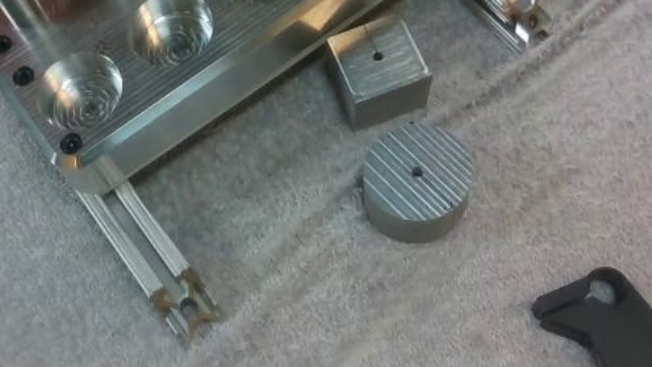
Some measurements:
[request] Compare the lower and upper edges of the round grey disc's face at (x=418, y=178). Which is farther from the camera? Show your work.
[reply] Normal (right, down, forward): [-0.08, -0.39, -0.92]
Result: the upper edge
